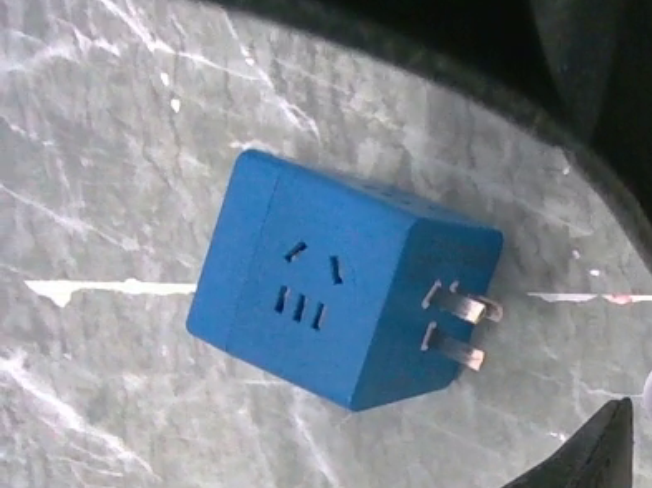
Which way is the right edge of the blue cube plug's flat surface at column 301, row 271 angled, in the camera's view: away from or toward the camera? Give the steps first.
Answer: Normal (right, down, forward): (-0.59, -0.04, -0.81)
Result: toward the camera
